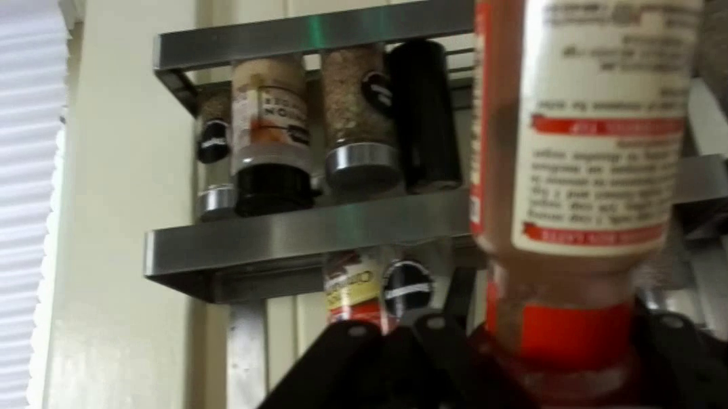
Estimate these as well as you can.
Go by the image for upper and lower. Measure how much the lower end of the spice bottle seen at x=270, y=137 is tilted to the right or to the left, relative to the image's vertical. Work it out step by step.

Ends: lower x=276, y=214; upper x=263, y=53
Result: 5 deg to the right

